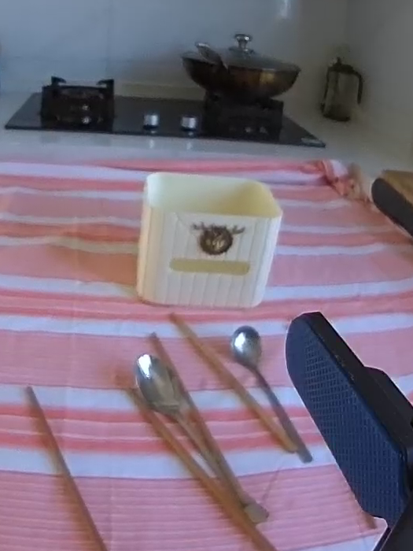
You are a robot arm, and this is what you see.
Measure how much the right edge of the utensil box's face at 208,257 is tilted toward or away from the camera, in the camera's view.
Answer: Away by 7°.
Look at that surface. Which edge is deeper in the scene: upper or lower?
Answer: Lower.
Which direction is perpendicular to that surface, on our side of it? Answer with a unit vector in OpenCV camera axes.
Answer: (0.10, 0.52, -0.85)
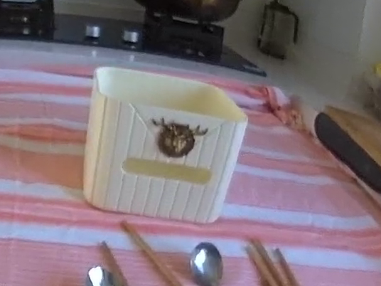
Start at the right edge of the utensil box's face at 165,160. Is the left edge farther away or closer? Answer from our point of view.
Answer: Closer.
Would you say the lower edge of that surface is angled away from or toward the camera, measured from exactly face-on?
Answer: Away.
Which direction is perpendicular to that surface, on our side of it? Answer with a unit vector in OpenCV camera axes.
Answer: (0.20, 0.42, -0.88)
